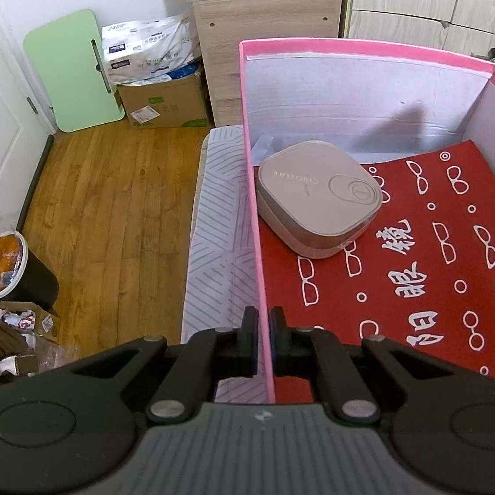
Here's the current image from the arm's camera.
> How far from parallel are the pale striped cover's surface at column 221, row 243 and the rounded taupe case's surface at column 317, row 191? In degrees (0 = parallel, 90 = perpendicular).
18°.
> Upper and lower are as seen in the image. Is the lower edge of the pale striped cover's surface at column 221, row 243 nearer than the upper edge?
Yes.
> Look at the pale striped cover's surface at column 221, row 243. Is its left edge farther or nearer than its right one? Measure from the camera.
Farther.
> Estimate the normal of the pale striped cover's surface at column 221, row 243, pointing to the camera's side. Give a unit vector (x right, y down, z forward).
x=-0.21, y=-0.46, z=-0.86
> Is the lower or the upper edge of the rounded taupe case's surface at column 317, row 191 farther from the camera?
The upper edge.
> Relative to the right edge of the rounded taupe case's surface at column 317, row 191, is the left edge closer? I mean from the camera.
Yes.
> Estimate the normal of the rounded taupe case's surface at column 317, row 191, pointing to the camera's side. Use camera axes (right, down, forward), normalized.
x=0.10, y=-0.47, z=-0.87
